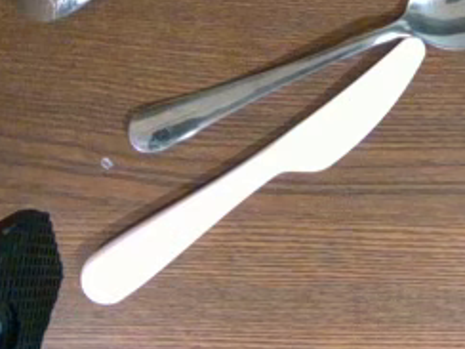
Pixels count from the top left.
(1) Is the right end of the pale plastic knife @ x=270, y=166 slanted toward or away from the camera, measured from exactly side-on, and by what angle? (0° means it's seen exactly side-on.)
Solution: 10 degrees toward
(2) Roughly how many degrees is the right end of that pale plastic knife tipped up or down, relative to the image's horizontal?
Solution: 34 degrees up
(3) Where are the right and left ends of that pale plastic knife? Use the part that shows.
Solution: x=433, y=58 and x=83, y=290
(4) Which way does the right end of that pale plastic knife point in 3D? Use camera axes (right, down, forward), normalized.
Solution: (0.82, -0.53, -0.21)
